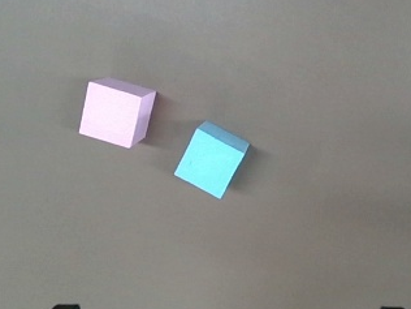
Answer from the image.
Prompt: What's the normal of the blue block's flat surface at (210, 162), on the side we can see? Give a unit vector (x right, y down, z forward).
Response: (-0.17, 0.21, -0.96)

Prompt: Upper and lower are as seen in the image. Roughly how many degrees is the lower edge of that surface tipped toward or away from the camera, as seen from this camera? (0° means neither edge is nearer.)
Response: away by 13°

